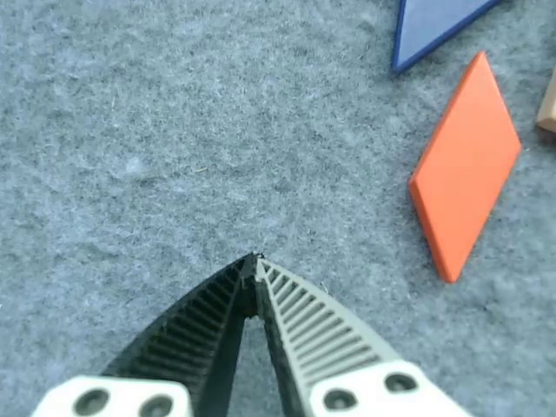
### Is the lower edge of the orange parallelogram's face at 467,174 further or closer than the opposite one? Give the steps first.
Normal (right, down, forward): (-0.05, -0.08, -1.00)
Result: closer

